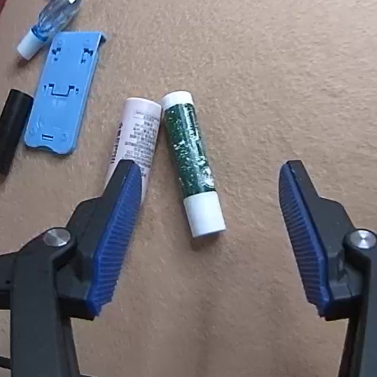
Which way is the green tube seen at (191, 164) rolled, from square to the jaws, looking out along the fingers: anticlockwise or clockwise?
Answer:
Anticlockwise
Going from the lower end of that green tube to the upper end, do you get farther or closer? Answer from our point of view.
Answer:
Farther
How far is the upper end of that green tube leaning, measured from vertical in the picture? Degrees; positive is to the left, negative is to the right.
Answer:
15
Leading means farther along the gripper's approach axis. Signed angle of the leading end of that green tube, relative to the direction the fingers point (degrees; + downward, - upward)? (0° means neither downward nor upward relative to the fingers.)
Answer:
-47
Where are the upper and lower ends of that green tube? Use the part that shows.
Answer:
(173, 91) and (211, 237)
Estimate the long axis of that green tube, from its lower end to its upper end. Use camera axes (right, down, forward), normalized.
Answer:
x=-0.24, y=-0.95, z=0.19
